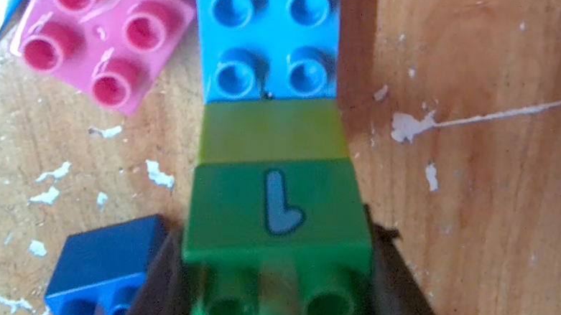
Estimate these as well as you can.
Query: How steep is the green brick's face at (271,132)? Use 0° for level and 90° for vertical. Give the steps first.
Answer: Normal (right, down, forward): x=0.00, y=-0.72, z=-0.70
Up: x=0.03, y=0.65, z=-0.76
Result: 86°
